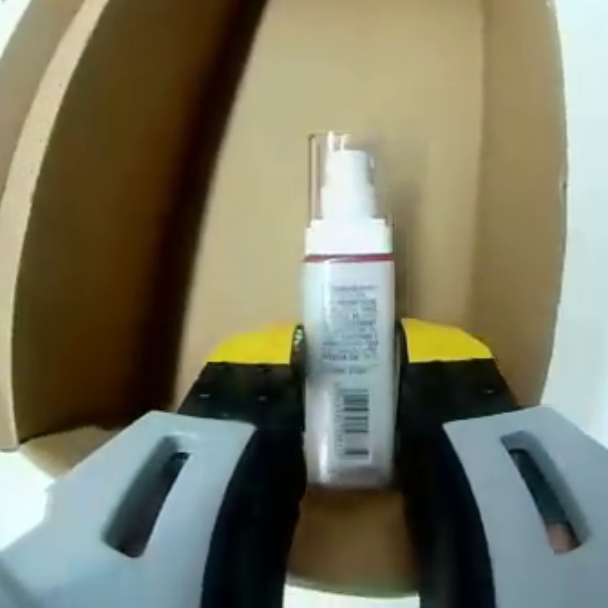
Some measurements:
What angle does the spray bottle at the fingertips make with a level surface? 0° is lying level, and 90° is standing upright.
9 degrees
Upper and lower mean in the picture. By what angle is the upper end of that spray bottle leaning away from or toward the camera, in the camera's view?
away by 4 degrees
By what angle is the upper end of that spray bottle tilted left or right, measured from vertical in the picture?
left by 2 degrees
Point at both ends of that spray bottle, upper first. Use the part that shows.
(343, 132) and (354, 487)
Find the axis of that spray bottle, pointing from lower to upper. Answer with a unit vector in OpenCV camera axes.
[0.00, -1.00, 0.08]
